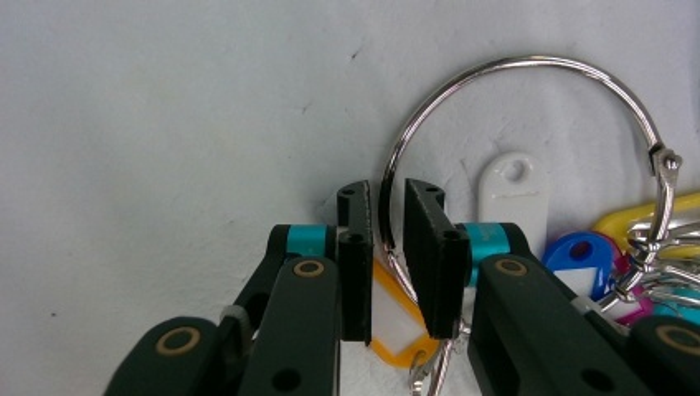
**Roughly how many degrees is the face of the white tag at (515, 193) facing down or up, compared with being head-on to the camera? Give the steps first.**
Normal (right, down, forward): (0.07, 0.23, -0.97)
Result: 15° down

